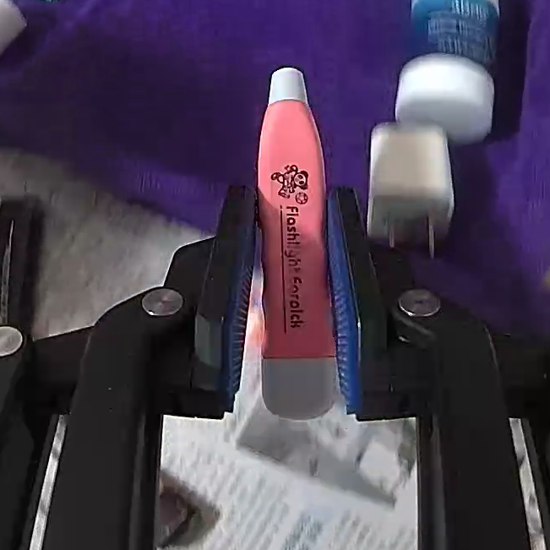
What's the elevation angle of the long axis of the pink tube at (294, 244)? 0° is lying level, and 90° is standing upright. 4 deg
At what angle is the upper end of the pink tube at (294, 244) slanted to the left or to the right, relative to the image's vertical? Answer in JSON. {"direction": "left", "degrees": 2}
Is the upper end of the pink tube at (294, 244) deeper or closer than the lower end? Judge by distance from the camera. deeper
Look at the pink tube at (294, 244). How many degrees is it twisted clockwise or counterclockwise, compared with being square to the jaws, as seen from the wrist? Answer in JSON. {"direction": "CCW", "degrees": 3}
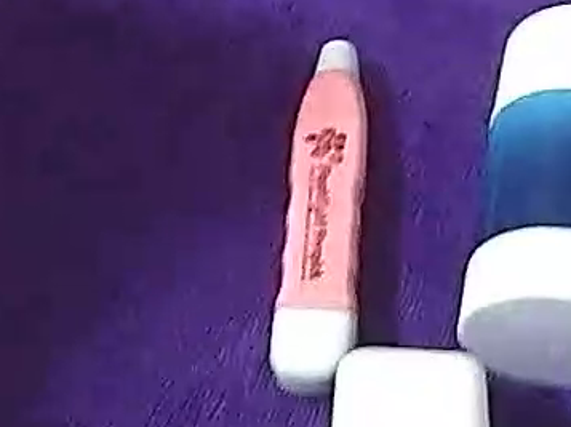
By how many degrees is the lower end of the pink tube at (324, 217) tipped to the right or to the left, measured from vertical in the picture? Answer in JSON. {"direction": "left", "degrees": 5}
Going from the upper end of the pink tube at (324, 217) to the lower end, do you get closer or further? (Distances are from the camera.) closer
